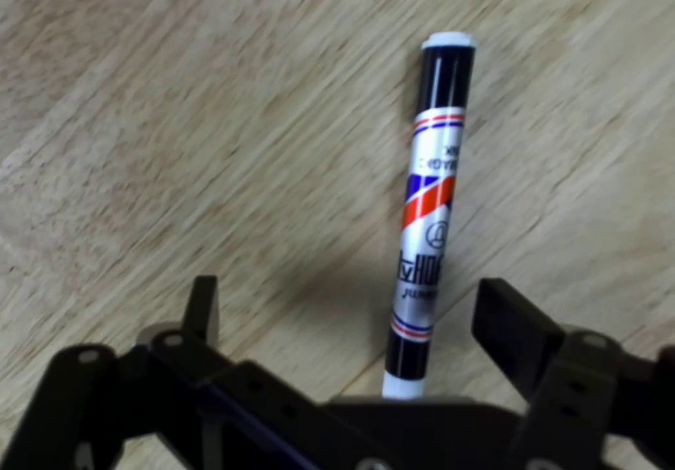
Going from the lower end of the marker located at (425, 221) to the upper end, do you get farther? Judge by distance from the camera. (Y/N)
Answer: N
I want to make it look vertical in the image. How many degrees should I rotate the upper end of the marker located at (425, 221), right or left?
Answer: turn it left by 8°
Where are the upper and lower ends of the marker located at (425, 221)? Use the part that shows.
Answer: (454, 32) and (399, 400)
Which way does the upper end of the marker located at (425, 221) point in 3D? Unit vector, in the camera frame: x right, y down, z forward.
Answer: x=0.10, y=-0.97, z=-0.23
